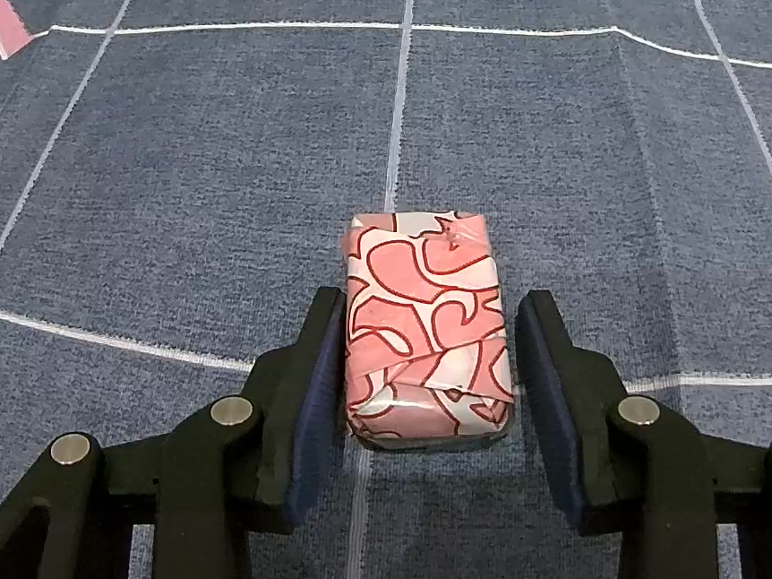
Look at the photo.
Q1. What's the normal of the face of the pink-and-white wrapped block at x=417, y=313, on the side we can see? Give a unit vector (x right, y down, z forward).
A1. [-0.04, -0.44, -0.90]

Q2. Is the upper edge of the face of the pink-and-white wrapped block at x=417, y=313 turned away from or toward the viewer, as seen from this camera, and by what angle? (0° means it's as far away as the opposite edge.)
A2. Away by 24 degrees.

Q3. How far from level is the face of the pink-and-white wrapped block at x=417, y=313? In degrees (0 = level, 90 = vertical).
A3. 1 degree.

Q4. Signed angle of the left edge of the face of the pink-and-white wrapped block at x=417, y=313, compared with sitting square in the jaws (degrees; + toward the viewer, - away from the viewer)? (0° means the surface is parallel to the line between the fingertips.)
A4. 1

